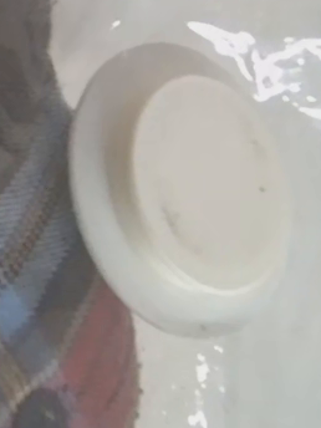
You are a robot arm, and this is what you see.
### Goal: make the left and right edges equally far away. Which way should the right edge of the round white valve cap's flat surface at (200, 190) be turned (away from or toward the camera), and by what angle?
turn it 53° toward the camera

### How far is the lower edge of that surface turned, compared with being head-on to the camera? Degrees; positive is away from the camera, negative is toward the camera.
1

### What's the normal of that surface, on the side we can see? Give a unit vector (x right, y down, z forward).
x=0.77, y=0.04, z=-0.64

